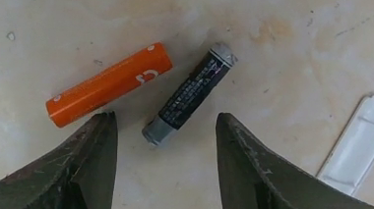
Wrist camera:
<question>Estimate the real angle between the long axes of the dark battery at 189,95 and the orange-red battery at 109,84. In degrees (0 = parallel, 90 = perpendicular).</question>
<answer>21 deg</answer>
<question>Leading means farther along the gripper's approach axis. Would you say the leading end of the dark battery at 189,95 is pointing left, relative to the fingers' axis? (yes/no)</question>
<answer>No</answer>
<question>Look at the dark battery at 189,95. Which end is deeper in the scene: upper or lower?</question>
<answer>Lower</answer>
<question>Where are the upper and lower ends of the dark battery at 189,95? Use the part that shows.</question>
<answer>230,48 and 149,142</answer>
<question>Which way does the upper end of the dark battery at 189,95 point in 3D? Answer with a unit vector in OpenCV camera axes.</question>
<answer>x=0.64, y=-0.74, z=-0.19</answer>
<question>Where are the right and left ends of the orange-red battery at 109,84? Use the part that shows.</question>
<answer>166,51 and 50,118</answer>
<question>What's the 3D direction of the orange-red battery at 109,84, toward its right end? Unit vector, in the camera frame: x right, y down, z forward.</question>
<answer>x=0.87, y=-0.50, z=-0.03</answer>
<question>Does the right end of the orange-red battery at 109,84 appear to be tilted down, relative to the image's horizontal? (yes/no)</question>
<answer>No</answer>
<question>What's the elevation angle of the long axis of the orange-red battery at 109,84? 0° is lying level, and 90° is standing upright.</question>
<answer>2 deg</answer>
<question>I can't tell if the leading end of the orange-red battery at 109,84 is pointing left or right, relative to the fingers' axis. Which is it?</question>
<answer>Right</answer>
